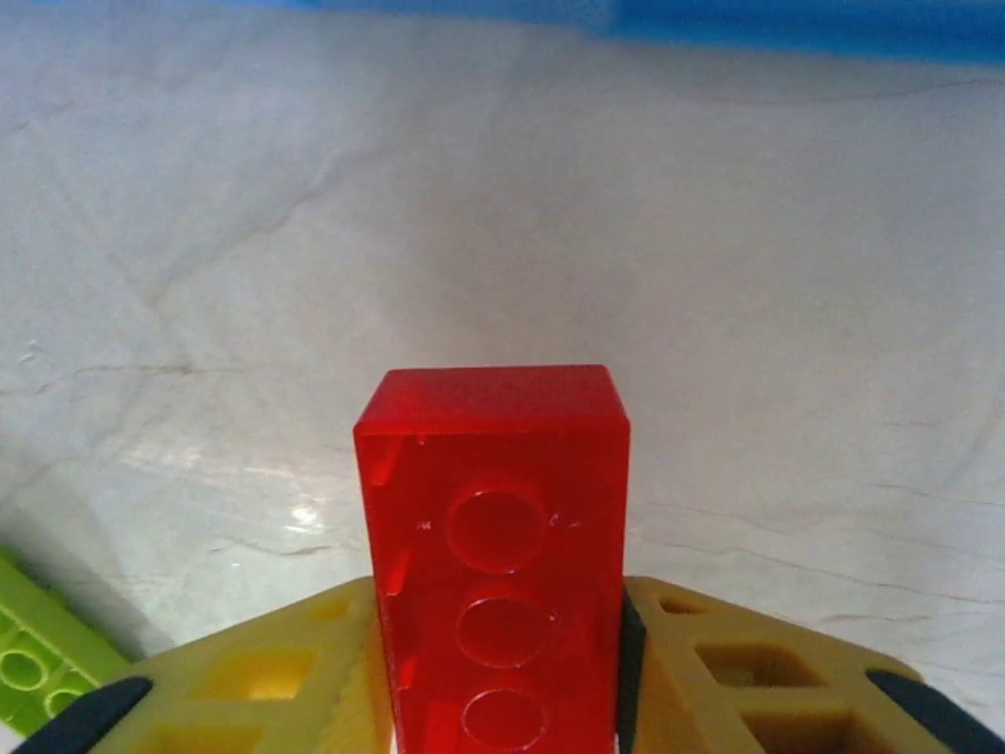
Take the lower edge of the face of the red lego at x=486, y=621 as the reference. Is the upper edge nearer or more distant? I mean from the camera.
nearer

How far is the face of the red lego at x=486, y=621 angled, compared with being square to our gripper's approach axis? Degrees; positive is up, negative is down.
8

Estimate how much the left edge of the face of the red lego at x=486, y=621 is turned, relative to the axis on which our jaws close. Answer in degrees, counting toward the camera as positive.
1

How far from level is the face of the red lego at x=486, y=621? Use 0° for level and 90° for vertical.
3°

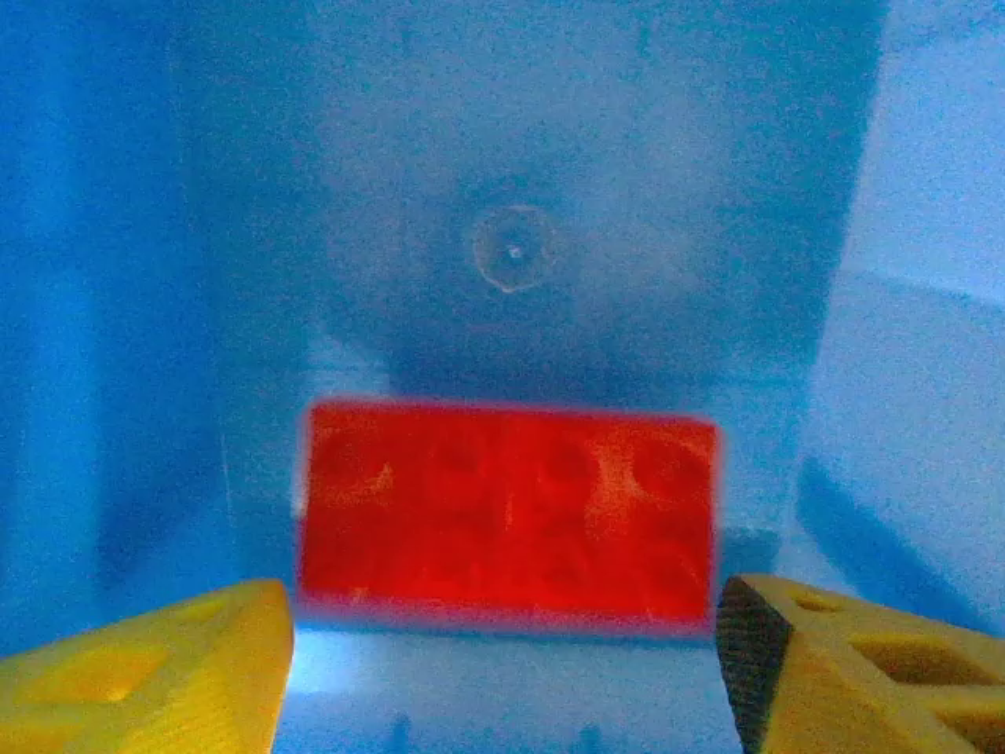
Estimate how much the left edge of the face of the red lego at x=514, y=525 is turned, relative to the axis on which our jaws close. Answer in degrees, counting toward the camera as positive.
0

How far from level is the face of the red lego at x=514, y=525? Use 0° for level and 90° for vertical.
20°

